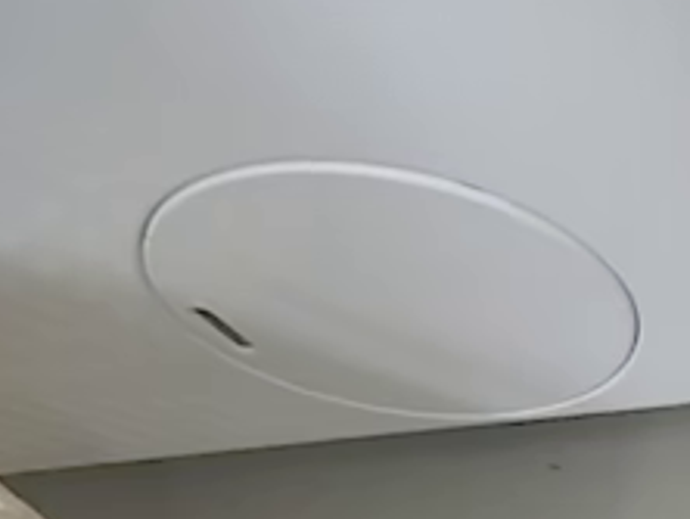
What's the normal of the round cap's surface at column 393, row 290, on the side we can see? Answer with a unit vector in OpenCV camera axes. (-0.20, 0.83, -0.53)
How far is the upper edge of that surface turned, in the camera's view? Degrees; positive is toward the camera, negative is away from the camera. 58
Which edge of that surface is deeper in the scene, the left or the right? left
